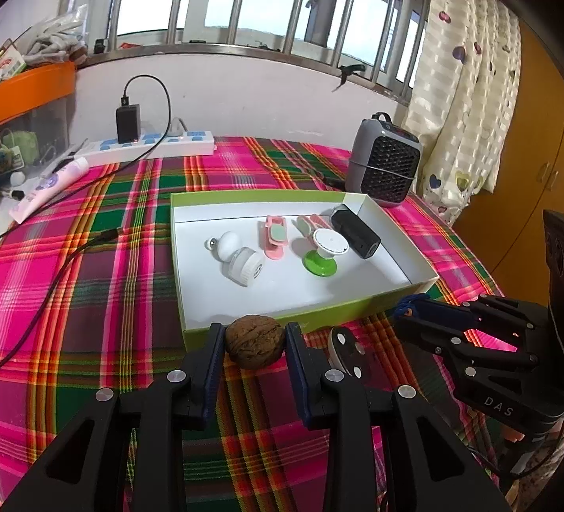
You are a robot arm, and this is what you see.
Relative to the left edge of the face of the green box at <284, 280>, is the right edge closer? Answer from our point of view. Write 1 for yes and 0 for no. 0
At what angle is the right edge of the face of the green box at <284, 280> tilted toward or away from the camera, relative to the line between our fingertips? away by 8°
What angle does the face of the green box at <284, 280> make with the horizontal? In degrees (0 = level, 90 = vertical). 1°
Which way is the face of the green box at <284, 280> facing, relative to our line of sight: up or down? up
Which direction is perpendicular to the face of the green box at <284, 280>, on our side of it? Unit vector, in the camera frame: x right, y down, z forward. [0.23, -0.70, -0.68]
